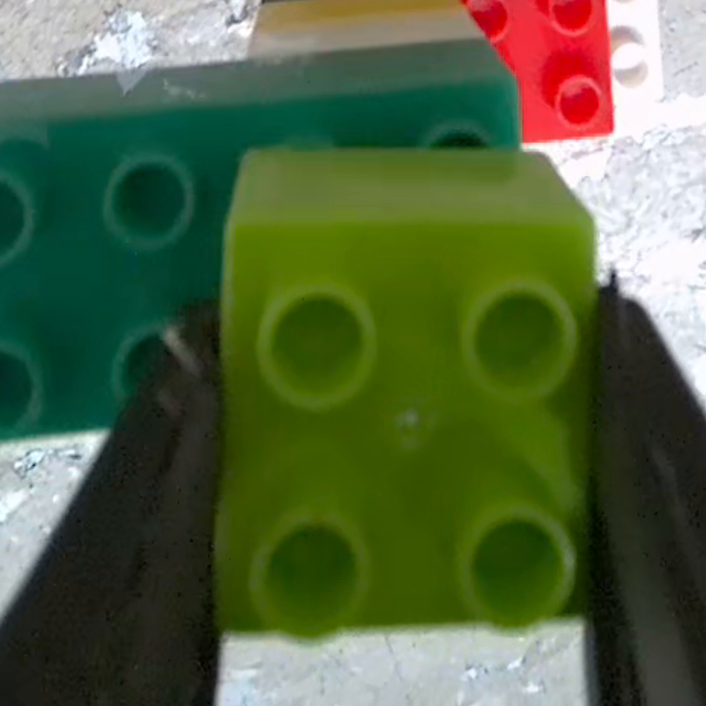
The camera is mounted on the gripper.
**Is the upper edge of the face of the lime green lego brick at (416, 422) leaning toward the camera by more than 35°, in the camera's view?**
No

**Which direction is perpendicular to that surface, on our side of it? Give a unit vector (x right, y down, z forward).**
[-0.01, 0.37, -0.93]

